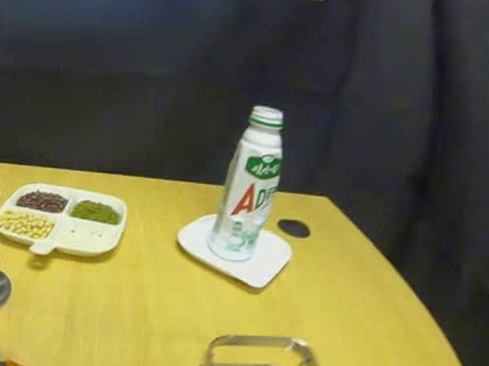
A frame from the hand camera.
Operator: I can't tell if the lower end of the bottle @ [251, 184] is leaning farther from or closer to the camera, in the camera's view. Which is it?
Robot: Farther.
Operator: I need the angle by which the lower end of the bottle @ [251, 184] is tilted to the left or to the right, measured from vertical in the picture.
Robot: Left by 15 deg.
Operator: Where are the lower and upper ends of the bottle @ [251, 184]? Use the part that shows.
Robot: [226, 260] and [268, 107]
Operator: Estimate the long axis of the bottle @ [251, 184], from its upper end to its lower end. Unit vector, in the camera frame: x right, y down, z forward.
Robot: [-0.24, 0.92, 0.32]
